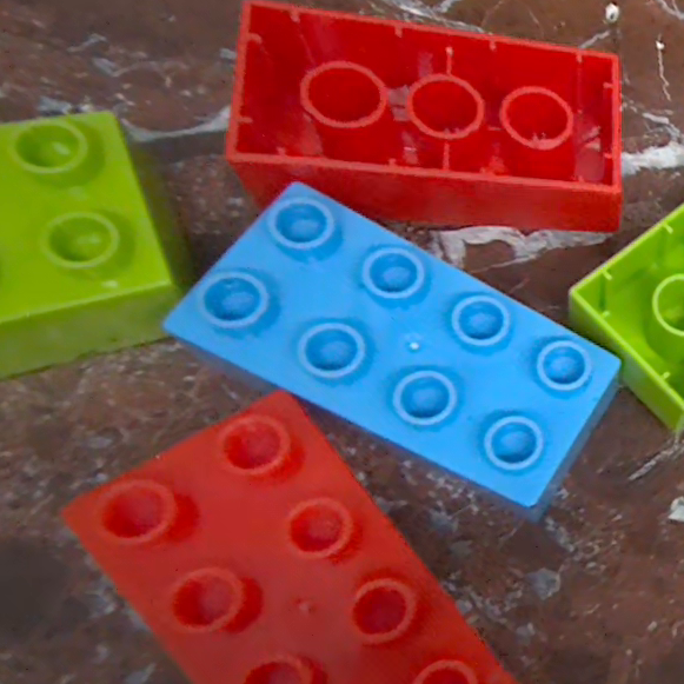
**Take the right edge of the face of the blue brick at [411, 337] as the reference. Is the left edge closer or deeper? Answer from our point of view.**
deeper

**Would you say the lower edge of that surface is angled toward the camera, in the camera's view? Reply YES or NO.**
YES

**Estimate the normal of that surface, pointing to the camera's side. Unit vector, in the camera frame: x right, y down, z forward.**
x=-0.21, y=-0.34, z=-0.92

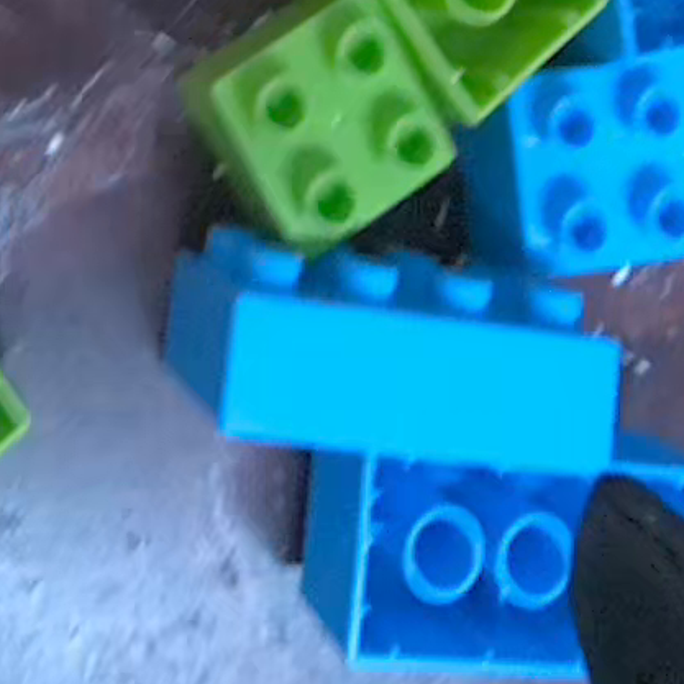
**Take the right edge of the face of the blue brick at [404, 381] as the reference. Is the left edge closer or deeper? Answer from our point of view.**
closer

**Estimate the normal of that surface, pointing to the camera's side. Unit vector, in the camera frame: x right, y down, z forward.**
x=0.41, y=0.24, z=-0.88

